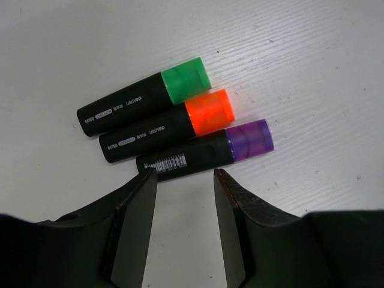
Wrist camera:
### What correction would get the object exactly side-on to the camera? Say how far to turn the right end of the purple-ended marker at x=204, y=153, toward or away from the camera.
Turn it away from the camera by 3°

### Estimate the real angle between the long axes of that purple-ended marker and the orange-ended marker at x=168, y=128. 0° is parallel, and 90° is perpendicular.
3°

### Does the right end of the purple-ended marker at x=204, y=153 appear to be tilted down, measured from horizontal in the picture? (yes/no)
No

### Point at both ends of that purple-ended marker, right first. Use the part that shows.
x=270, y=133 and x=138, y=173

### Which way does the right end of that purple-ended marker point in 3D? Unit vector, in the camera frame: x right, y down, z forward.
[0.95, -0.30, -0.09]

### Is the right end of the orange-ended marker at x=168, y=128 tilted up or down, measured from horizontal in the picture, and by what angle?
Up by 21°

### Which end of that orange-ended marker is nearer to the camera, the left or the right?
The right end

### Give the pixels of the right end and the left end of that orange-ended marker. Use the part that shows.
x=231, y=104 and x=103, y=153

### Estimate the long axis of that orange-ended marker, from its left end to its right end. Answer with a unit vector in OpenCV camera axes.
[0.93, -0.34, -0.09]

